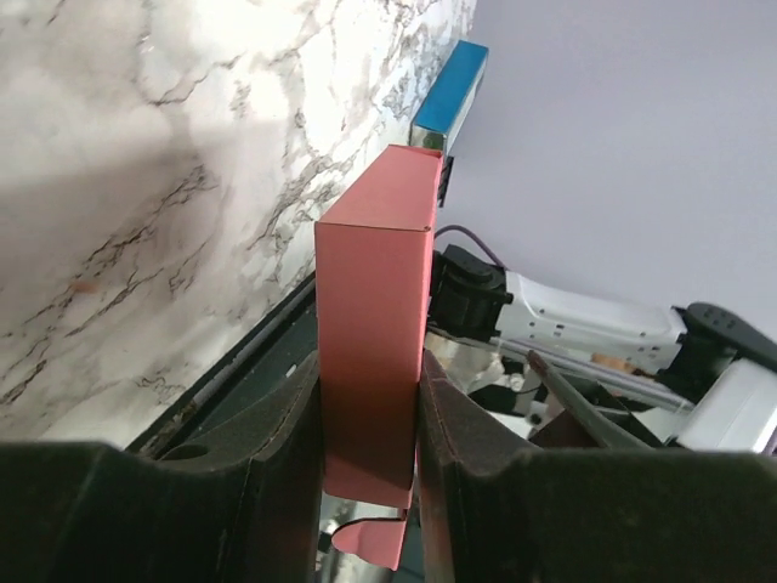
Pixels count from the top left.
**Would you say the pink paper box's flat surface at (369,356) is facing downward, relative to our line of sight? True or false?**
true

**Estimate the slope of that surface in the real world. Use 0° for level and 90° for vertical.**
76 degrees

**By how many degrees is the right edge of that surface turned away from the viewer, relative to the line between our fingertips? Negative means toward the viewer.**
-3

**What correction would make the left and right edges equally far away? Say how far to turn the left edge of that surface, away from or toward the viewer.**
turn it toward the viewer by 6 degrees

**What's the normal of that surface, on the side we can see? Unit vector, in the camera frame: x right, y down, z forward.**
(-0.06, 0.40, -0.91)

